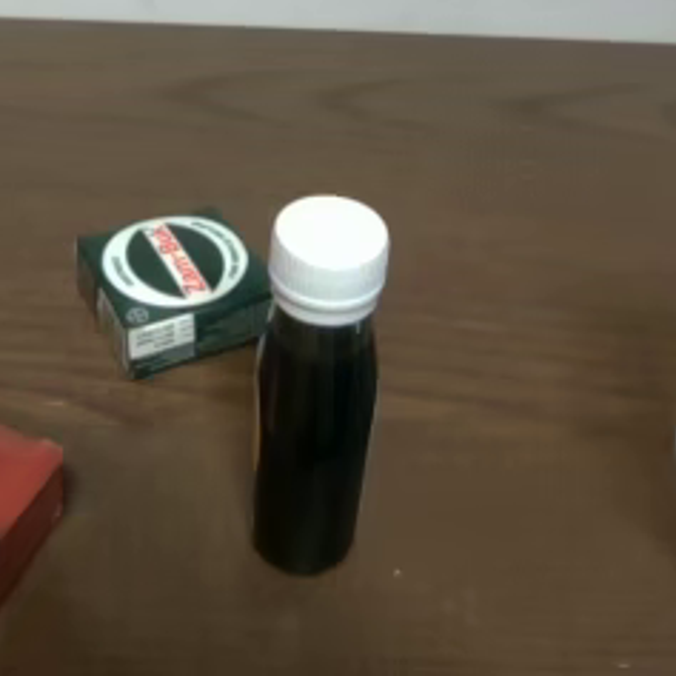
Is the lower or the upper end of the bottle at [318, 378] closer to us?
upper
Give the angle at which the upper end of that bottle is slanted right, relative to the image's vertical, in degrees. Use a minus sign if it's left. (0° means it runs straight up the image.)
4
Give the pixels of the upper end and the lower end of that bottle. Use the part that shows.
[332, 197] and [303, 573]
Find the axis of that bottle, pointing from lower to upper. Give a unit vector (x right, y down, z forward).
x=0.08, y=-0.82, z=-0.56
